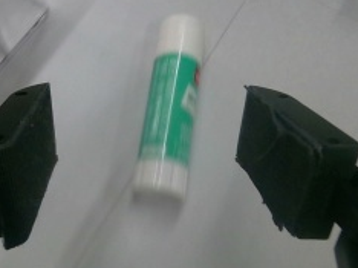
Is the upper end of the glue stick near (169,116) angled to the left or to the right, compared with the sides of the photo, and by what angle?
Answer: To the right by 8 deg
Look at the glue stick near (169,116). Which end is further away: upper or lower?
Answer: The upper end
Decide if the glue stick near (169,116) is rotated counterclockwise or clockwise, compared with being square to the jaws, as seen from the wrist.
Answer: Clockwise
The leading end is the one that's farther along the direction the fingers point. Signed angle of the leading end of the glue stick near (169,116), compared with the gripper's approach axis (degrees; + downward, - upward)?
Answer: -53
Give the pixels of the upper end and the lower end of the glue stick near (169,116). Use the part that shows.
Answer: (183,14) and (156,214)
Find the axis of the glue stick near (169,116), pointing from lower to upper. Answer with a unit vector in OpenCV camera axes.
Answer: [0.11, -0.92, 0.37]
